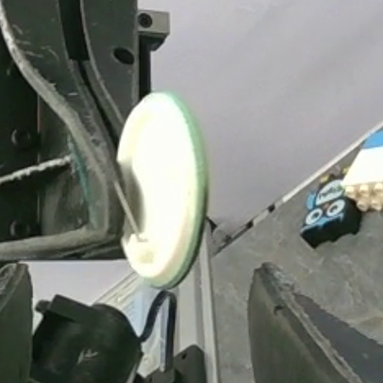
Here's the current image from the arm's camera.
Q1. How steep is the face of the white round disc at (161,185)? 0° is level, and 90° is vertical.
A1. 38°.

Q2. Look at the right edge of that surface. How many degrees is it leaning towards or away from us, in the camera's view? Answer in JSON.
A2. {"direction": "towards", "degrees": 64}

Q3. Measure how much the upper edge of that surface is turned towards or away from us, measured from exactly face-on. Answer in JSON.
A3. {"direction": "away", "degrees": 6}

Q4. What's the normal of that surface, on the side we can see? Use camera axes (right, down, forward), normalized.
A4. x=-0.88, y=-0.04, z=-0.48

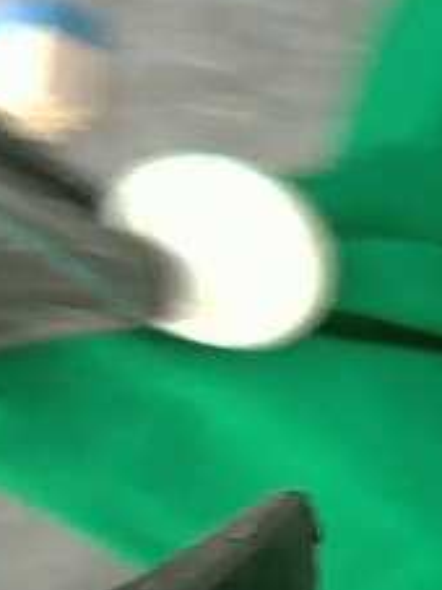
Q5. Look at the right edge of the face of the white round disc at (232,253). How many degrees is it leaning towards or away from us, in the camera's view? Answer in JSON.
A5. {"direction": "towards", "degrees": 21}

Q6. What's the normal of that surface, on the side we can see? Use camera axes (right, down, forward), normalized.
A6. x=-0.34, y=0.38, z=-0.86

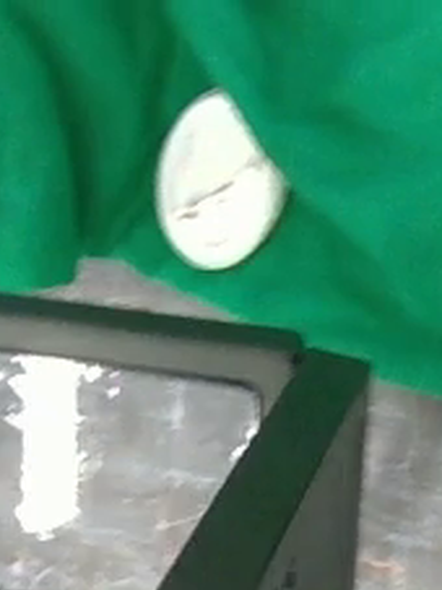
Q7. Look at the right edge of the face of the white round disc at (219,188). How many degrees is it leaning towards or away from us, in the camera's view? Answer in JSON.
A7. {"direction": "towards", "degrees": 44}

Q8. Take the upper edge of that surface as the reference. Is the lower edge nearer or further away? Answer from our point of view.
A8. Nearer.

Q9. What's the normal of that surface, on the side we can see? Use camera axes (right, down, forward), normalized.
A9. x=-0.69, y=-0.11, z=-0.71

